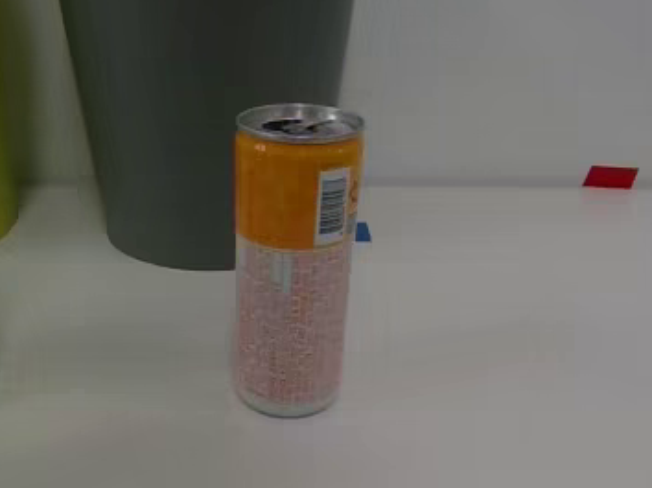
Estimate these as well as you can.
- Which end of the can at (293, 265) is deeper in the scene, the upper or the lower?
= The lower end.
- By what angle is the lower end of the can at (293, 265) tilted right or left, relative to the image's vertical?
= 2° left.
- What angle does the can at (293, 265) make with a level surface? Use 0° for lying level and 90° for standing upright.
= 89°.
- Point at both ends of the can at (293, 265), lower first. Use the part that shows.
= (287, 414) and (299, 103)
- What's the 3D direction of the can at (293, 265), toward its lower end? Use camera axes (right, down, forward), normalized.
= (-0.05, 0.91, 0.41)
